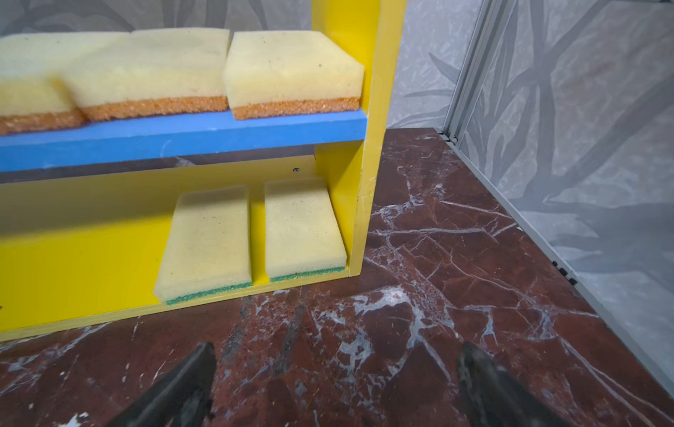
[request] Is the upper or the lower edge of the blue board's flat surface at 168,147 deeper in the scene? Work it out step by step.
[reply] Normal (right, down, forward): [0.23, 0.62, -0.75]
Result: Lower.
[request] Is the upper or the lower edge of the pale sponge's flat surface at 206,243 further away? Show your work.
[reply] Normal (right, down, forward): [0.07, -0.74, -0.67]
Result: Upper.
